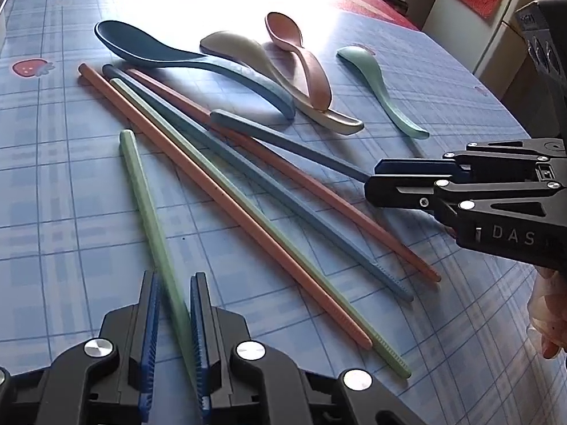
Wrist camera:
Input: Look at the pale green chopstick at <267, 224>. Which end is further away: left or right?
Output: the left end
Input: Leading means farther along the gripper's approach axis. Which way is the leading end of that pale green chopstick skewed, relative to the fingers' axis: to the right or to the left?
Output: to the left
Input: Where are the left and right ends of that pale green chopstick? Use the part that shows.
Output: <112, 78> and <410, 376>
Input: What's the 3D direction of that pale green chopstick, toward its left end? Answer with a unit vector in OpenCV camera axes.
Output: [-0.71, -0.68, 0.17]
